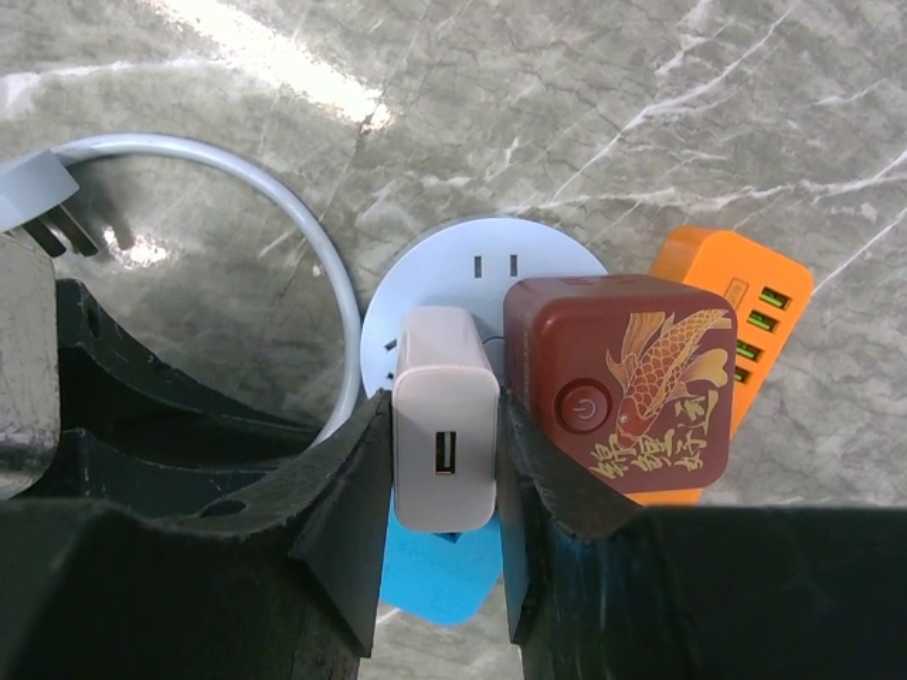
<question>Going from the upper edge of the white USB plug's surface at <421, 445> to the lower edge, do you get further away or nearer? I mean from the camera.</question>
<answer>further away</answer>
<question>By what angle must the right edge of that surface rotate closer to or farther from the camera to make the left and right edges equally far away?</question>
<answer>turn it 2 degrees closer to the camera</answer>
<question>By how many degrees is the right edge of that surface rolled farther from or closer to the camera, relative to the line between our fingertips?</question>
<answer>7 degrees farther</answer>
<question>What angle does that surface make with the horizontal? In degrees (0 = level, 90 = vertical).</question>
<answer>2 degrees</answer>
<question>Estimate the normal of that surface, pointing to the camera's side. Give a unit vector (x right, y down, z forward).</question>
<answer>(0.09, 0.22, -0.97)</answer>
